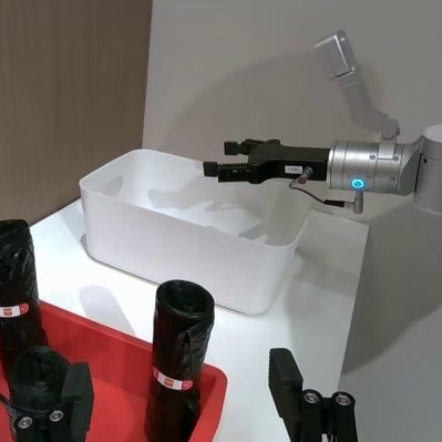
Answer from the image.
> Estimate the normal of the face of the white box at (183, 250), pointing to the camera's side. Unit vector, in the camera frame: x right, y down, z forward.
[-0.32, 0.45, -0.83]
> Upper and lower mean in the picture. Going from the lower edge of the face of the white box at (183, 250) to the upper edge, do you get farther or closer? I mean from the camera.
Closer
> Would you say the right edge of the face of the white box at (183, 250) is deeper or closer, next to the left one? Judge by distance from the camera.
Closer
